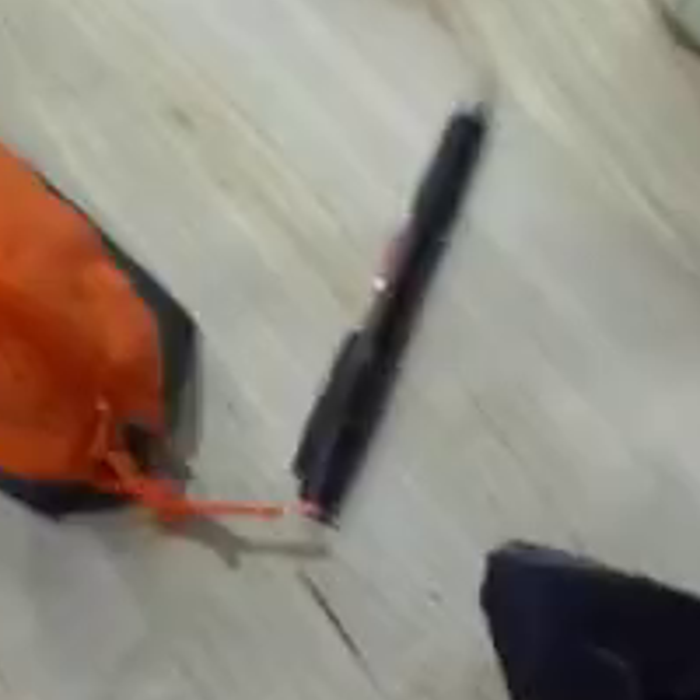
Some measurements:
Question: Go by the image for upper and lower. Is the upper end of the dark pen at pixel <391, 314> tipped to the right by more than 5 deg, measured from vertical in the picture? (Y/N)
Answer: Y

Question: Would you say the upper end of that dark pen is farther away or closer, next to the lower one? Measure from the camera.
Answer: farther away

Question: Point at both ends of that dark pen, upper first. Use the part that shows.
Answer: <482, 102> and <305, 513>

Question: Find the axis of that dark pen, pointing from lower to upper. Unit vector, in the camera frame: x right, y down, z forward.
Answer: [0.38, -0.88, 0.29]

